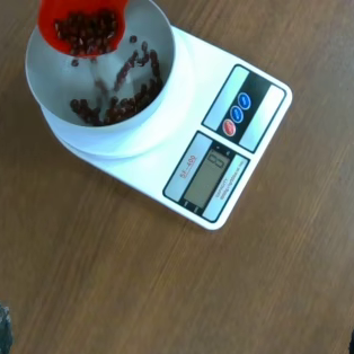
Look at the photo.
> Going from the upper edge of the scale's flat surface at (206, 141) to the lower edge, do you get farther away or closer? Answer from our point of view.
Closer
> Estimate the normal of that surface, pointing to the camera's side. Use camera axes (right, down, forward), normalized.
[0.00, -0.16, -0.99]
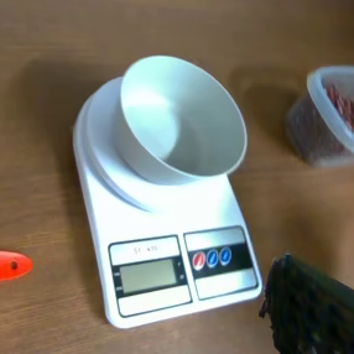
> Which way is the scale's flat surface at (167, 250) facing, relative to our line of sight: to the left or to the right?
To the right
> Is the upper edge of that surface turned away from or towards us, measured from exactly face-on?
Away from us
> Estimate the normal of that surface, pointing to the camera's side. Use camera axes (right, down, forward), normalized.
[0.54, -0.30, -0.78]
